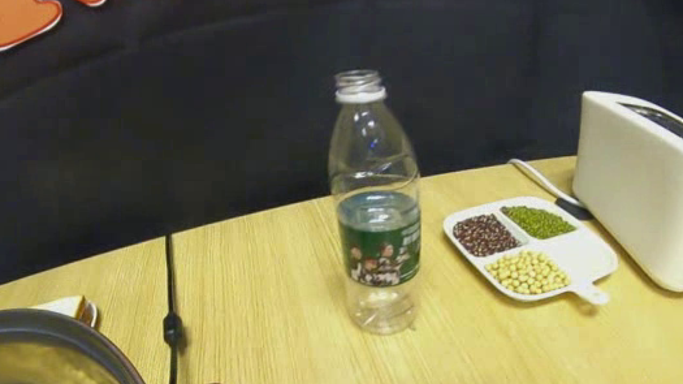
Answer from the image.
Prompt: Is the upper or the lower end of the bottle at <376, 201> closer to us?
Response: upper

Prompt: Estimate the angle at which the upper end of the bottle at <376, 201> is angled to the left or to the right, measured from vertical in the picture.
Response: left by 4°

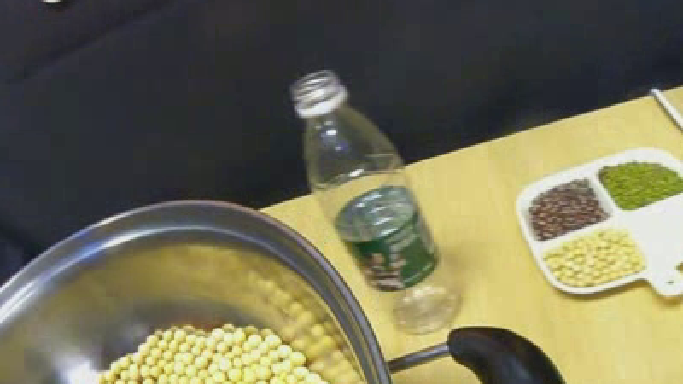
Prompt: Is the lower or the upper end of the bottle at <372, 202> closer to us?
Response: upper

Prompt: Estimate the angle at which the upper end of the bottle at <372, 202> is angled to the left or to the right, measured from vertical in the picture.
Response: left by 27°

